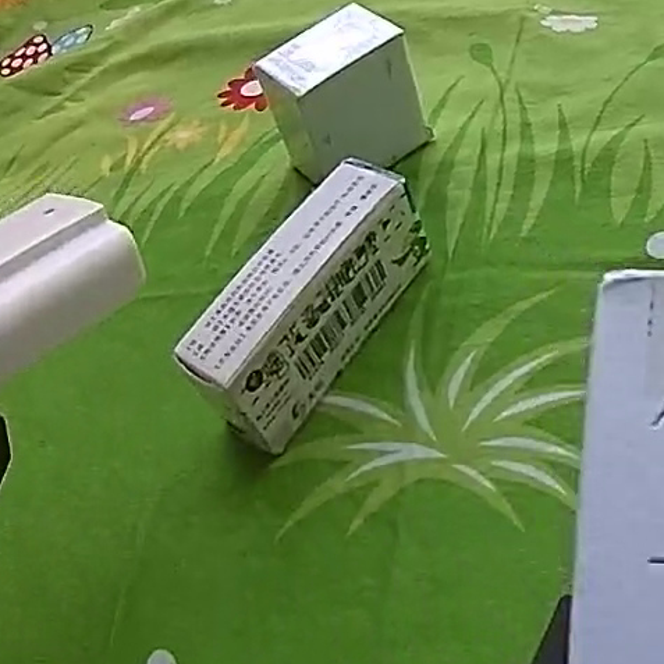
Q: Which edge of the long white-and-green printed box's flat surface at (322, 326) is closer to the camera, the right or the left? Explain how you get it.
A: Normal (right, down, forward): (0.71, 0.35, -0.61)
Result: Left.
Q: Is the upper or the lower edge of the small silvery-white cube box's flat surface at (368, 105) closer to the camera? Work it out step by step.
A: Normal (right, down, forward): (0.52, 0.51, -0.68)
Result: Upper.
